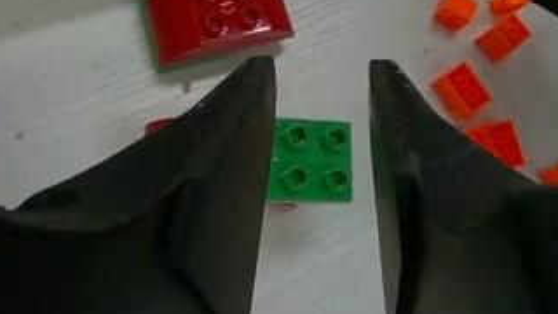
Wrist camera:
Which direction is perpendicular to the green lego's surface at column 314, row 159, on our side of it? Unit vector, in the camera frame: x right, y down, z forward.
(0.26, -0.16, -0.95)
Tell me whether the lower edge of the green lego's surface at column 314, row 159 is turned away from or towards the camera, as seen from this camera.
towards
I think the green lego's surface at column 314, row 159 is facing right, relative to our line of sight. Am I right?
yes
